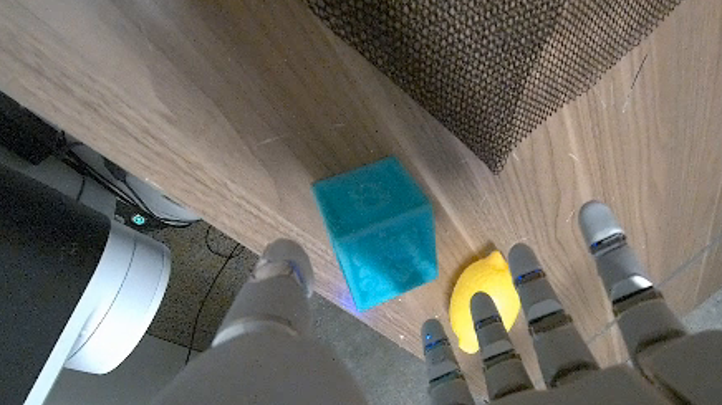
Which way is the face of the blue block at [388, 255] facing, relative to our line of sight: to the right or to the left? To the right.
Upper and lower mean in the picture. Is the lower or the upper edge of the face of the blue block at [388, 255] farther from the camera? The lower edge.
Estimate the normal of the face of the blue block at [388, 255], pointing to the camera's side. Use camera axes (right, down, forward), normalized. (0.30, 0.50, -0.81)
